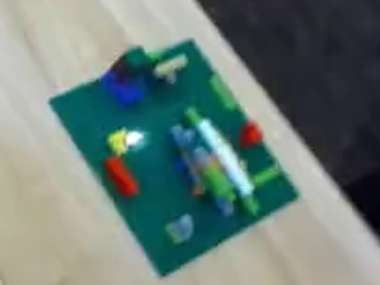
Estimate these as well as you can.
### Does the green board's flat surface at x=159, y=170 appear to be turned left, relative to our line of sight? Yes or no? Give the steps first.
Normal (right, down, forward): (0.59, -0.42, -0.69)
Result: No.

